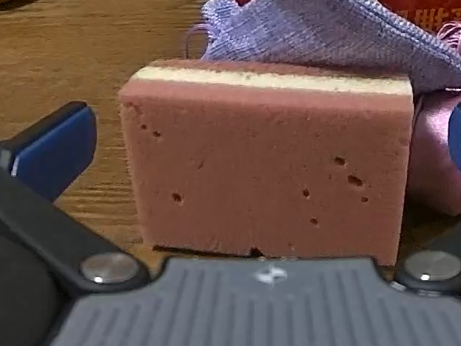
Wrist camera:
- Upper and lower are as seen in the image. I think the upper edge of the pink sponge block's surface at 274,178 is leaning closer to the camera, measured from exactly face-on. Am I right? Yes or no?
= Yes.
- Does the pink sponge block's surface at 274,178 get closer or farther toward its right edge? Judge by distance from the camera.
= Closer.
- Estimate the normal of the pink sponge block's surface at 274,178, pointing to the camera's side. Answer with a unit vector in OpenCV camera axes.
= x=-0.24, y=0.53, z=-0.81
